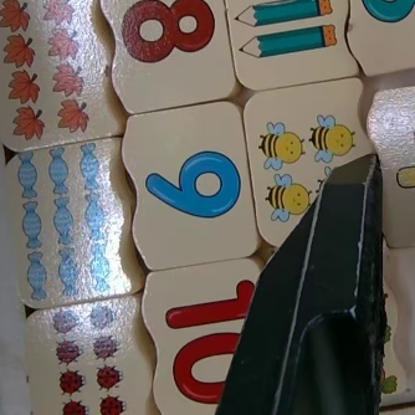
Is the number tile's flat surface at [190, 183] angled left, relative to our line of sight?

Yes

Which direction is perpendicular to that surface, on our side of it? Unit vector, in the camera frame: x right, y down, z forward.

(-0.38, 0.13, -0.92)

